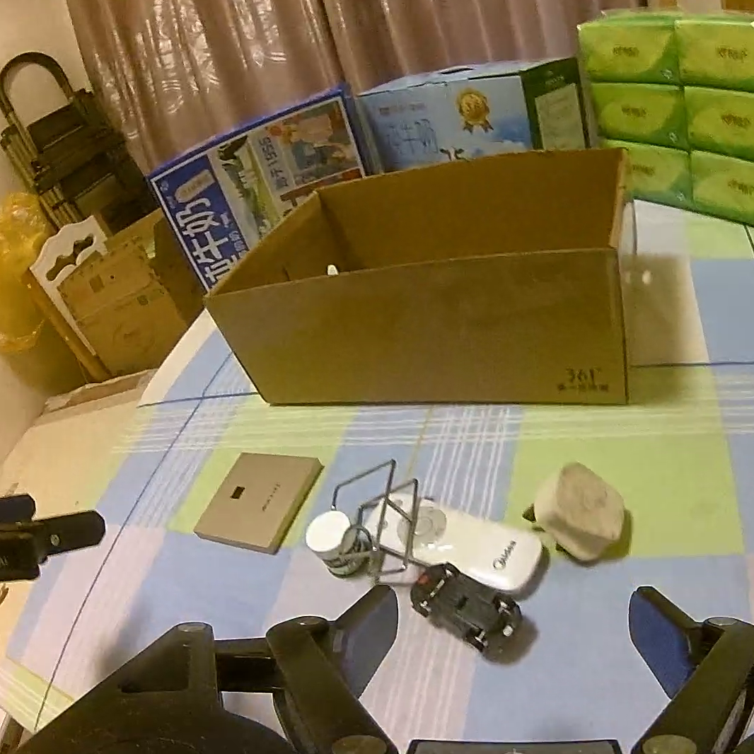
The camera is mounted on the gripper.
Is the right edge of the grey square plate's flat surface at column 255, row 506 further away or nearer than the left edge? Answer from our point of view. nearer
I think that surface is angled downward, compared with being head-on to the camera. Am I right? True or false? false
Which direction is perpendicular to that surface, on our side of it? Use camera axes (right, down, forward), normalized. (-0.34, -0.76, -0.55)
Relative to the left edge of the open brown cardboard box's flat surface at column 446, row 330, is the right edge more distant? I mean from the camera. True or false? false
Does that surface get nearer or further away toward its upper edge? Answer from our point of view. nearer
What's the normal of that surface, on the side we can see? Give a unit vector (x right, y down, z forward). (-0.35, 0.69, -0.64)
